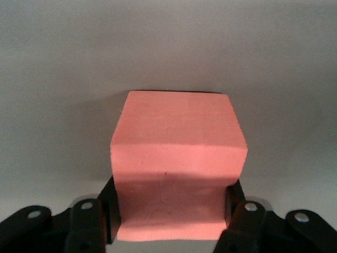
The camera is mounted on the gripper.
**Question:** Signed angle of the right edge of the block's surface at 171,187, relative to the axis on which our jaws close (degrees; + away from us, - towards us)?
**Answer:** 5

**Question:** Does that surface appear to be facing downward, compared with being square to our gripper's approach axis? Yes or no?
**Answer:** yes

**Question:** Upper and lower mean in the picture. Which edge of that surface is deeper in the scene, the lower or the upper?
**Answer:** lower

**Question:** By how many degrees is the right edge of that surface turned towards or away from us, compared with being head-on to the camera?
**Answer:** away by 2 degrees

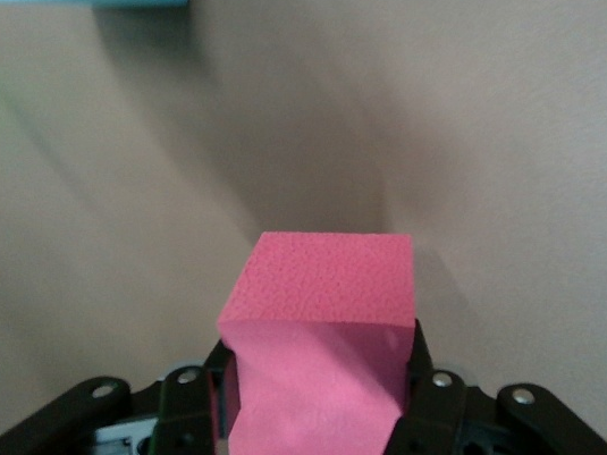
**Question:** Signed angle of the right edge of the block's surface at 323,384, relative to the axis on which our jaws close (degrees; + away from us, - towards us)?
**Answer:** -5

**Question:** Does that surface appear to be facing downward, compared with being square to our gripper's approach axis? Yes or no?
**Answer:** yes

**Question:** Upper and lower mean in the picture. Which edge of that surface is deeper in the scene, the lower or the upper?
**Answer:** lower

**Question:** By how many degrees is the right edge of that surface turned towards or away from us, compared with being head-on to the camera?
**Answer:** towards by 11 degrees

